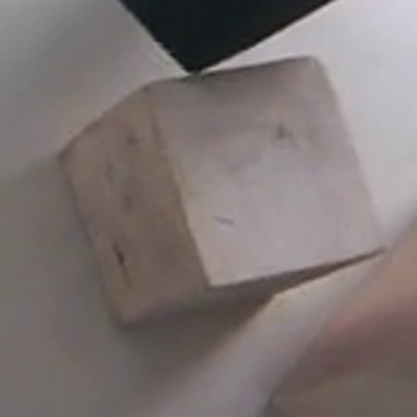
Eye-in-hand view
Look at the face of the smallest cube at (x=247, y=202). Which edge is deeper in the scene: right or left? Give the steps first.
Normal (right, down, forward): (0.44, -0.41, -0.80)
Result: Right.

